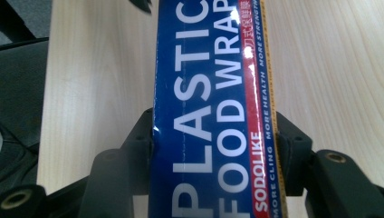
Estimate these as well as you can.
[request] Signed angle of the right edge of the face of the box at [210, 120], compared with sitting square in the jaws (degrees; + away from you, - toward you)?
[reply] -9
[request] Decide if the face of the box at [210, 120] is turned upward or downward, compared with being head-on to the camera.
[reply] Up.
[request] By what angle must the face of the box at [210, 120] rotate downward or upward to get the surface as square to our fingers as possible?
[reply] Turn it 32 degrees down.
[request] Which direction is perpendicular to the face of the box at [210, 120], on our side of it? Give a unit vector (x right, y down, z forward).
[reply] [-0.15, -0.26, -0.95]
